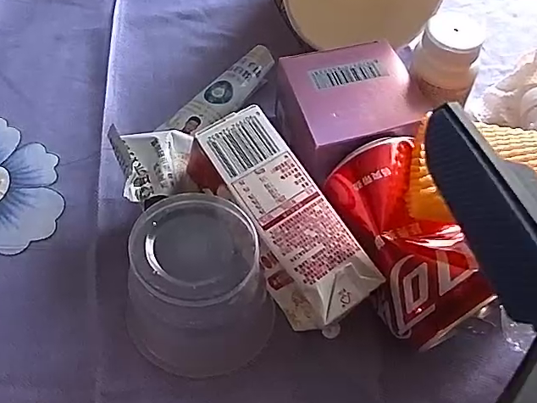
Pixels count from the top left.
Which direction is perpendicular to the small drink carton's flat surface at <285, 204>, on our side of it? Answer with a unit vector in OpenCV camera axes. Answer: [0.19, -0.30, -0.94]
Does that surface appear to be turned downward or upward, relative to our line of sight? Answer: Up
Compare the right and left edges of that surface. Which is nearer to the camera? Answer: Left
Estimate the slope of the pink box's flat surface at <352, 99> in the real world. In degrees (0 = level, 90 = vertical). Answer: 1 degree
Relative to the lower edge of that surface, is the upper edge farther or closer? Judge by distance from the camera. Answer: Farther
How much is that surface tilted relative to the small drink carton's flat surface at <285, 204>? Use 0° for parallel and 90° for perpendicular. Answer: 16 degrees
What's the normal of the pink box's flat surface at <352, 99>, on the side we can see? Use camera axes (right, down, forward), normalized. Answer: [0.06, -0.53, -0.85]
